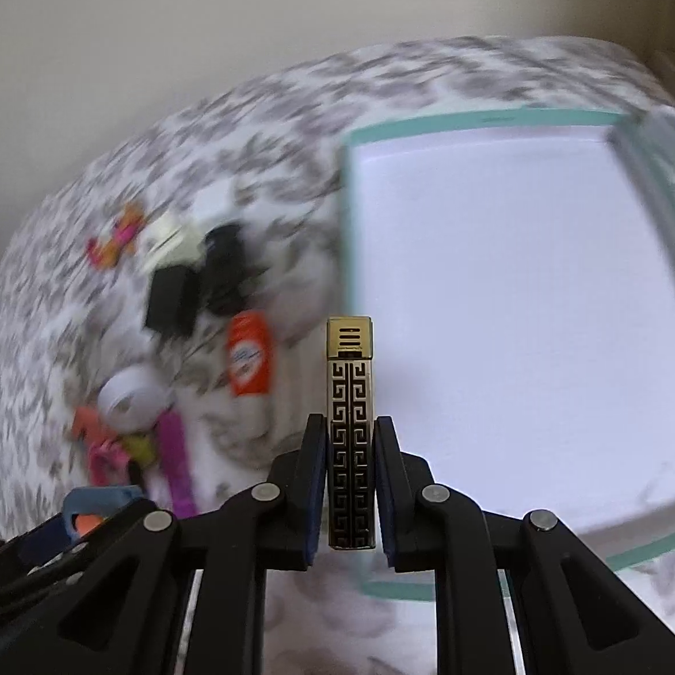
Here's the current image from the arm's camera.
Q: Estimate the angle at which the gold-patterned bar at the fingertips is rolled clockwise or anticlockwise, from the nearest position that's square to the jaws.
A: 1 degree anticlockwise
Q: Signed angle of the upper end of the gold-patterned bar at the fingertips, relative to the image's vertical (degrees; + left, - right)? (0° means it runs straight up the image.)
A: 1
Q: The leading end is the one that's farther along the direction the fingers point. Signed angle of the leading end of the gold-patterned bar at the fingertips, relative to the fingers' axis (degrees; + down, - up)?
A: -55
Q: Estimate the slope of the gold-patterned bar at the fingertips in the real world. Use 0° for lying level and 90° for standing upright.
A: 1 degree
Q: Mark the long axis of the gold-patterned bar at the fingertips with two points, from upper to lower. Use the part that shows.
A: [348, 317] and [351, 548]
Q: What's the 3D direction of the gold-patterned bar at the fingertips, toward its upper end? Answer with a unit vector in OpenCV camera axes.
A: x=0.00, y=-0.95, z=0.32
